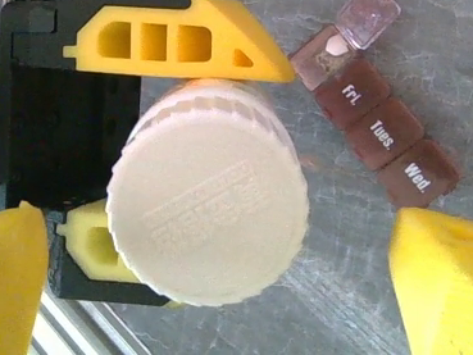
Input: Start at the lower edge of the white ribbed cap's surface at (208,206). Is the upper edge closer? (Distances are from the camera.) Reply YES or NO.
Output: YES
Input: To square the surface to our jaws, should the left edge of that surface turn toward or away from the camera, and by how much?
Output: turn it toward the camera by 4°
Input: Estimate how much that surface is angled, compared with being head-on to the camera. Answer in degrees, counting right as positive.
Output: -5
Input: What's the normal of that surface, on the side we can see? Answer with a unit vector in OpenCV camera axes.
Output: [-0.03, 0.29, -0.96]
